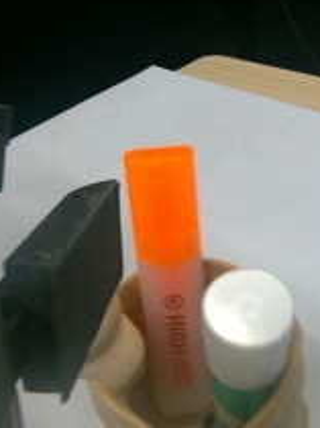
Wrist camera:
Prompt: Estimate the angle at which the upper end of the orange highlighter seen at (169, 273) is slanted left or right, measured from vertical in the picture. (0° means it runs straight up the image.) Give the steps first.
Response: Ends: upper (159, 147); lower (179, 413)
Result: left by 4°

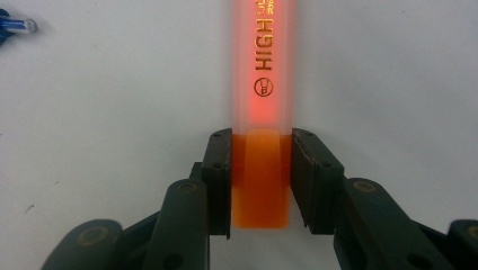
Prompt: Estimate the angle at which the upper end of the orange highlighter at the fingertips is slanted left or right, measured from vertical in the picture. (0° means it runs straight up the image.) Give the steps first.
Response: Ends: upper (268, 0); lower (259, 228)
Result: right by 2°

